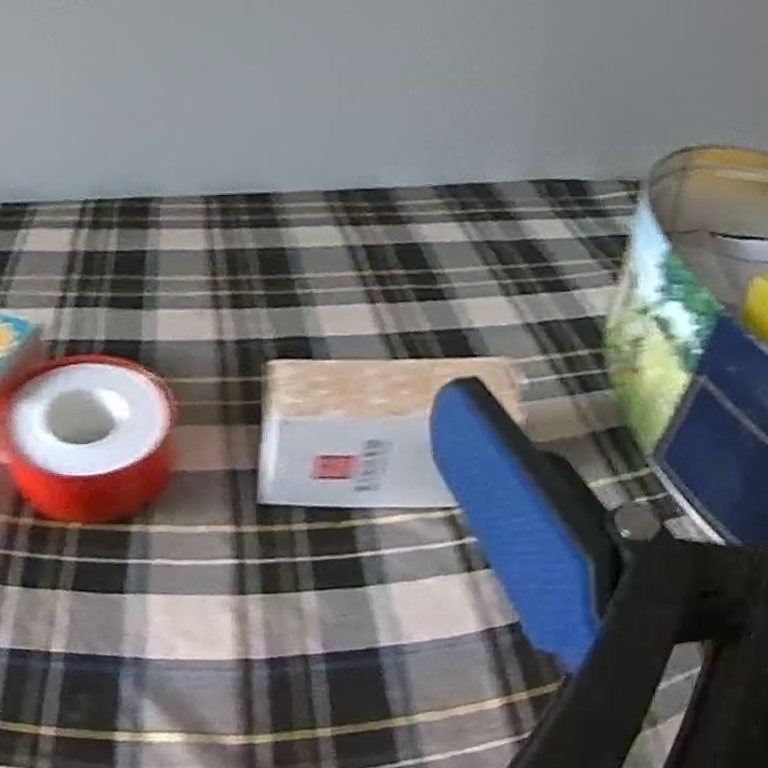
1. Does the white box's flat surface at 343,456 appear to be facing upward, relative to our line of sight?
No.
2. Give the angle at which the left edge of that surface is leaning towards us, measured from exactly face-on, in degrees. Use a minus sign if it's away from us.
6
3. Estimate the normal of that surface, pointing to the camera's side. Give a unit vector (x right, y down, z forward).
[0.13, 0.63, -0.77]
